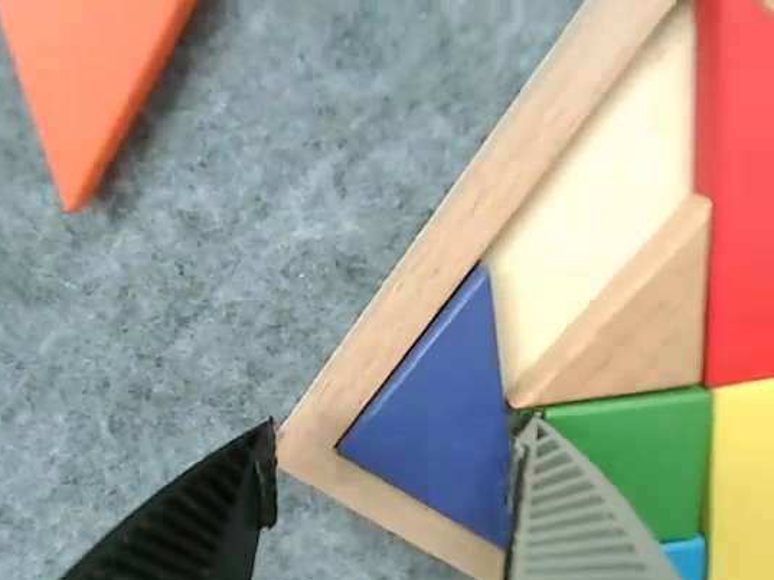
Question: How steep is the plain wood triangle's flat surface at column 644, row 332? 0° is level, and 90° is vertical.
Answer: 1 degree

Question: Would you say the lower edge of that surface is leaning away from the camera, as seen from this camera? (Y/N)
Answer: Y

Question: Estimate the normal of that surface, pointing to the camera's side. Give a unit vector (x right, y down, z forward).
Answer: x=0.06, y=0.34, z=-0.94

